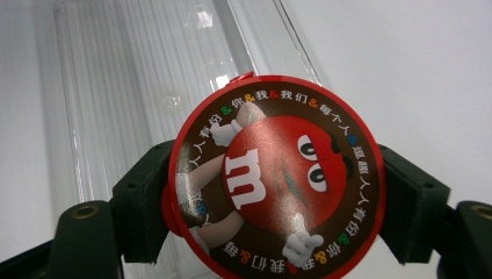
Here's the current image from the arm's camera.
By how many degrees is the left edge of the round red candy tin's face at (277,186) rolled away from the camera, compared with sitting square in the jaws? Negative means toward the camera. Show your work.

Normal (right, down, forward): [0.03, -0.22, -0.97]
Line between the fingertips: [1.00, 0.01, 0.01]
Result: -1

